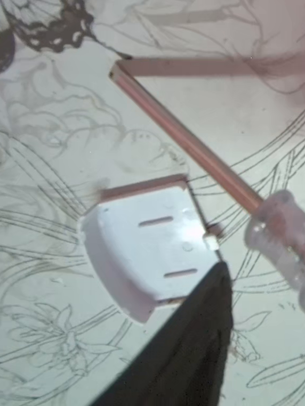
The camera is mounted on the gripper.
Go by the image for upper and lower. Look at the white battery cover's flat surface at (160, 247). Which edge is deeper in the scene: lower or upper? lower
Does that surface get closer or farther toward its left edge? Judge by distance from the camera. farther
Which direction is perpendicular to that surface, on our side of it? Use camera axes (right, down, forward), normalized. x=-0.46, y=0.58, z=-0.67
